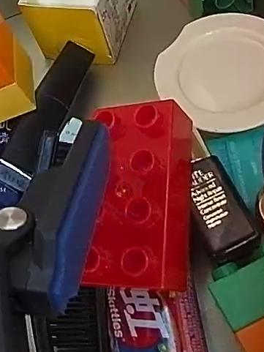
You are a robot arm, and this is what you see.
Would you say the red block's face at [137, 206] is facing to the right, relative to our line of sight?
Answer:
No.
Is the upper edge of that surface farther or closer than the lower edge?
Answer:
Farther.
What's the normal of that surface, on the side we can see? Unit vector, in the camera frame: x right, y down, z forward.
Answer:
[-0.29, -0.34, -0.89]
